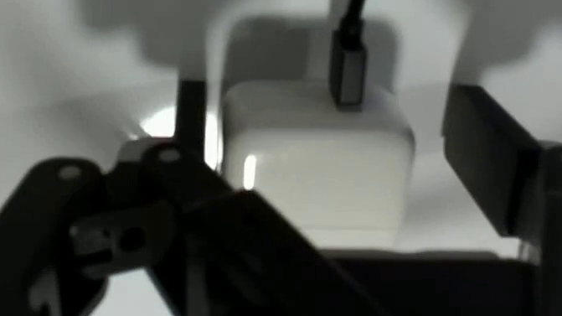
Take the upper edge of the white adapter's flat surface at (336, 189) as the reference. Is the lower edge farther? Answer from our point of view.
yes
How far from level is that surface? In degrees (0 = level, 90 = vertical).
2 degrees
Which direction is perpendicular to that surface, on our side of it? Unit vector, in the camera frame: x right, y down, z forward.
x=0.07, y=0.52, z=-0.85
